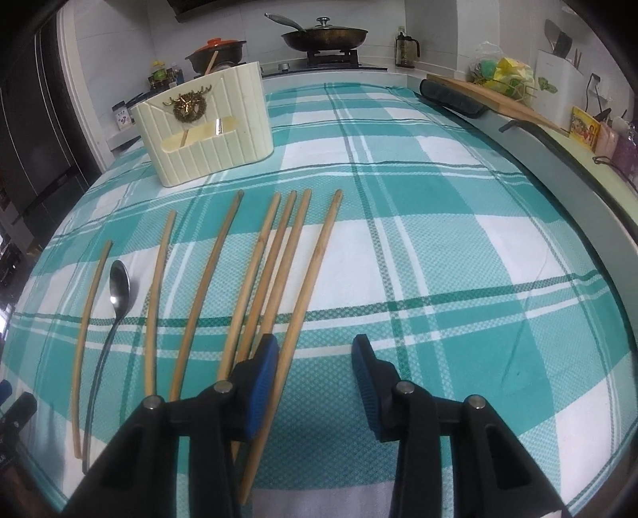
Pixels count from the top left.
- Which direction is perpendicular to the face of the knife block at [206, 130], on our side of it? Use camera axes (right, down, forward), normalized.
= (0.19, 0.73, -0.65)
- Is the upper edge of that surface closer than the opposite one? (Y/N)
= Y
